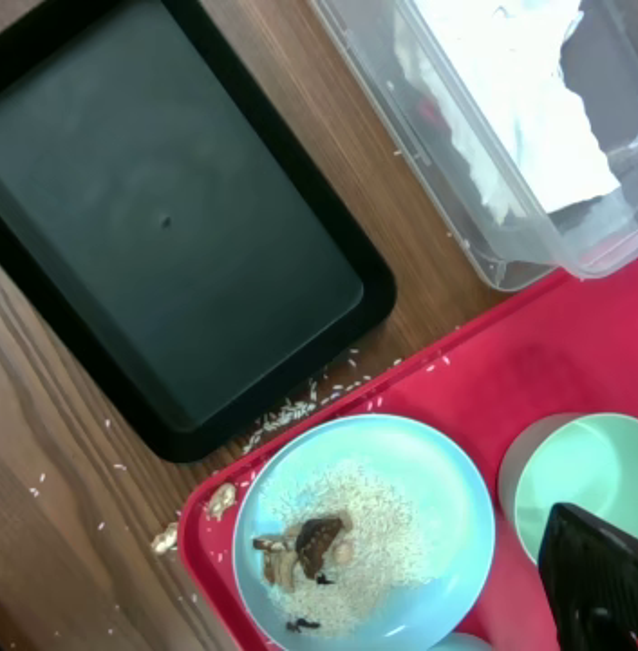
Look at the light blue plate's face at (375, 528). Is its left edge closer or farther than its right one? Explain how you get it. Normal (right, down, forward): (0.19, 0.09, -0.98)
Result: Closer
